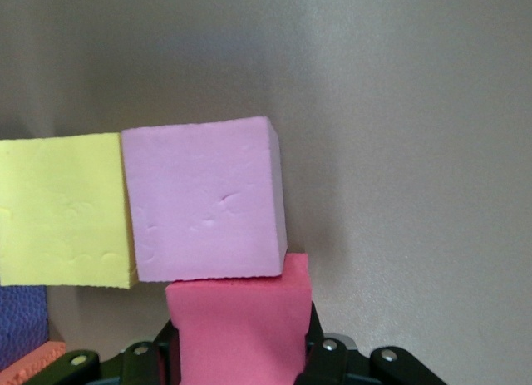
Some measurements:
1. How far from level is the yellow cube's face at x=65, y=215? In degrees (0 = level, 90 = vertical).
1 degree.
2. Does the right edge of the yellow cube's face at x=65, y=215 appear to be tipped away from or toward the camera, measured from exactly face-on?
Toward.
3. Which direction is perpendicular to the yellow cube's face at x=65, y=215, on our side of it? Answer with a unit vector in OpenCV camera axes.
(-0.11, 0.05, -0.99)
